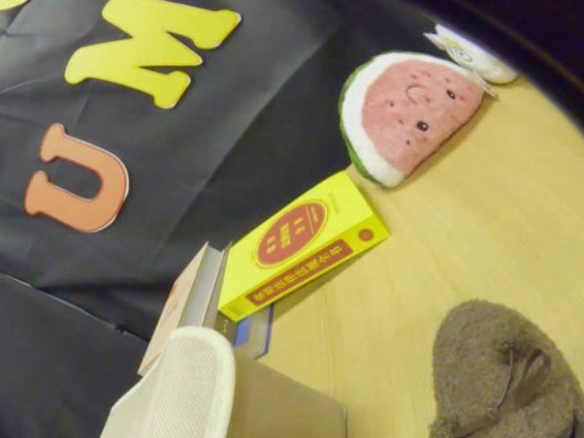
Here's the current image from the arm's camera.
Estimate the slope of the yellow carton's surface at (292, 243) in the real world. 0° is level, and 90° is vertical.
13 degrees
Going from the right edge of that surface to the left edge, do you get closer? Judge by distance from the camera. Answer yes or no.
no
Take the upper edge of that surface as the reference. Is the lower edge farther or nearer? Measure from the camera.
nearer
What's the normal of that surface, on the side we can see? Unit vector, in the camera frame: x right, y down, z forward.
[-0.63, -0.65, -0.42]
